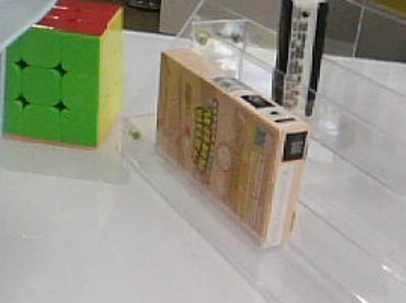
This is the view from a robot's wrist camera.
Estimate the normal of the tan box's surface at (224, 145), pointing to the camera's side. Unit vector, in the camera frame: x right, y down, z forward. x=-0.87, y=0.13, z=-0.48
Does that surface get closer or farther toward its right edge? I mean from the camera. closer
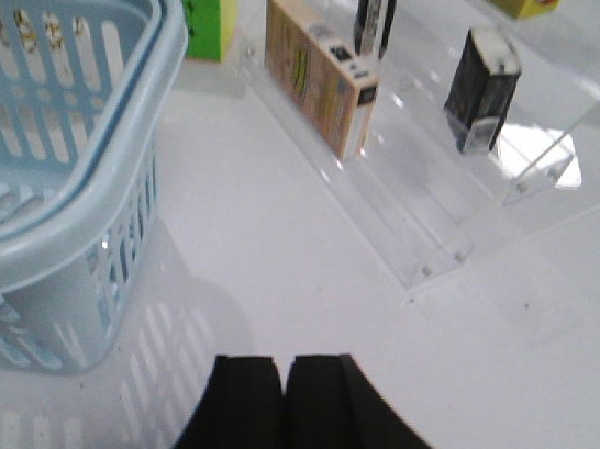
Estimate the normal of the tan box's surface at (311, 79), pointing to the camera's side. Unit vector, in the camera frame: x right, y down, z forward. x=-0.87, y=0.32, z=-0.37
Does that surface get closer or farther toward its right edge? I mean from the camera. closer
